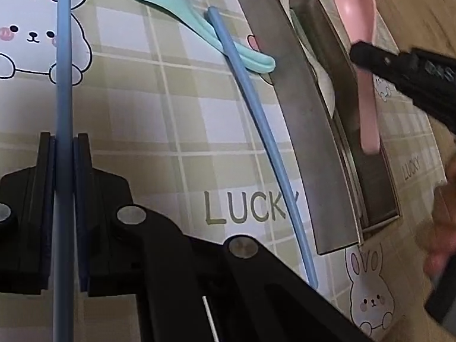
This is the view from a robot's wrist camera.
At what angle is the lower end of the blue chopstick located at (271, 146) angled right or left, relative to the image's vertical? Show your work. Ends: lower (314, 289); upper (208, 7)
Result: Right by 21°.
